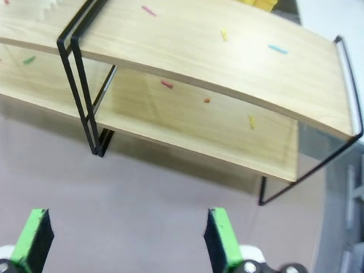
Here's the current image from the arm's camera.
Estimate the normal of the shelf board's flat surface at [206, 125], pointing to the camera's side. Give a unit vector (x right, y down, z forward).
[0.16, -0.46, -0.87]
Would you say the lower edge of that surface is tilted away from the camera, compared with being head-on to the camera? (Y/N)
N
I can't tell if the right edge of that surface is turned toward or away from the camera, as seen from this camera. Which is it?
Away.
